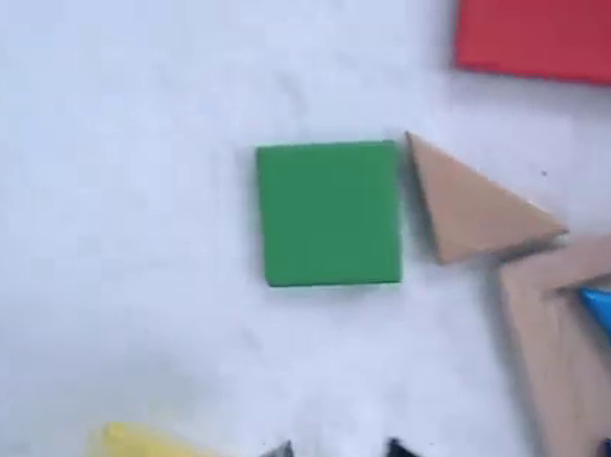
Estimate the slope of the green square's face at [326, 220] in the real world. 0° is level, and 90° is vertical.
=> 1°
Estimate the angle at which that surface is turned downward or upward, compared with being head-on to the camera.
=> 2° down
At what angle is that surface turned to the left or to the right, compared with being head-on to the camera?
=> 5° left
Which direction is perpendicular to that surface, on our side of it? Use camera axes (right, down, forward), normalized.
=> (-0.12, 0.04, -0.99)
